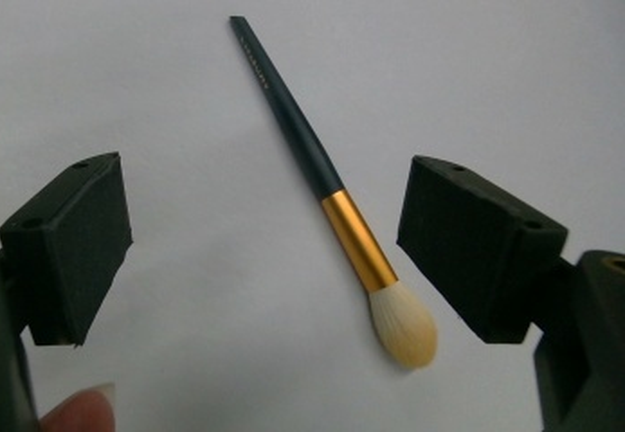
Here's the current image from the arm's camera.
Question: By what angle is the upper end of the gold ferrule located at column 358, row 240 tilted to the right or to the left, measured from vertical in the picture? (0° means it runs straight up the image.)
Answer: left by 29 degrees

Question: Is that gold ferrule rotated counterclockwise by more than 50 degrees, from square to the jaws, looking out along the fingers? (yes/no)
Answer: no

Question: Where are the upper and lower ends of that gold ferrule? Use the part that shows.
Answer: column 332, row 194 and column 384, row 287

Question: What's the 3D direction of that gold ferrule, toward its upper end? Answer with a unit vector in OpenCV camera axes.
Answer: (-0.47, -0.88, 0.07)

